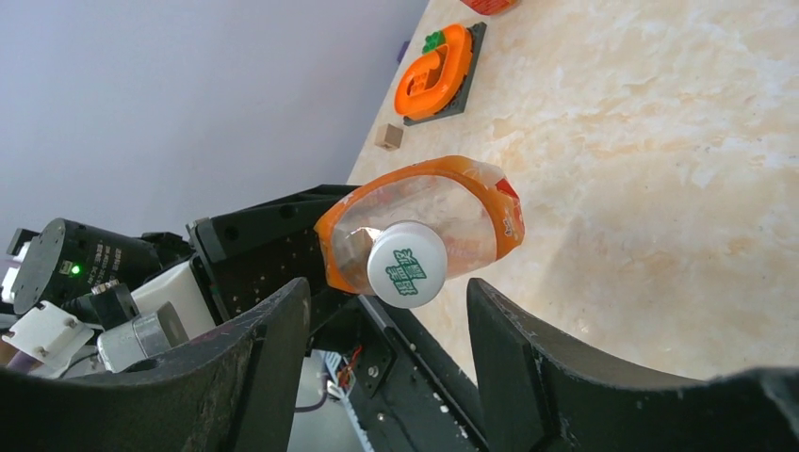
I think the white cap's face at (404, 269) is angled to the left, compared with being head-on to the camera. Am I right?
Yes
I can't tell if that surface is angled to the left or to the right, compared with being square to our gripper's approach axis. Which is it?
To the left
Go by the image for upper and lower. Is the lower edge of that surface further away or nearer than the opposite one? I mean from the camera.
Further away
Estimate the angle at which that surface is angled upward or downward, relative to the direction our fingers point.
39° upward
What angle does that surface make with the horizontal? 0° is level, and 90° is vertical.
49°
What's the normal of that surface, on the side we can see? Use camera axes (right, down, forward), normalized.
(-0.23, 0.18, -0.96)
